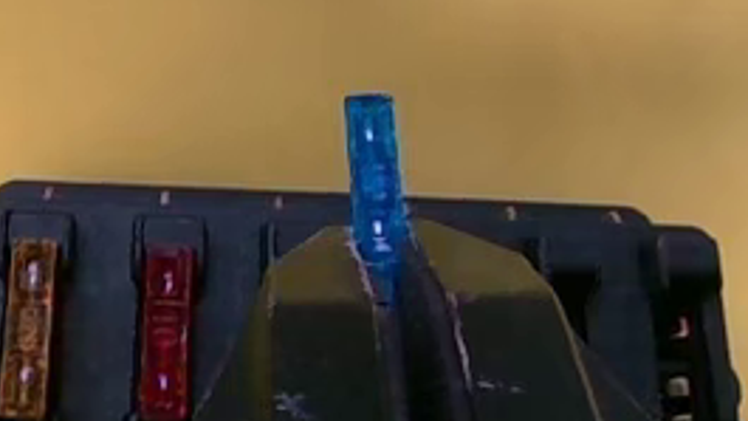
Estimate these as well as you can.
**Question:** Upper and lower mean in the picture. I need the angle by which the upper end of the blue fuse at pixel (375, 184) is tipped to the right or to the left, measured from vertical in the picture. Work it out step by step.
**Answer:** Ends: upper (366, 93); lower (385, 276)
Result: 6 deg to the left.

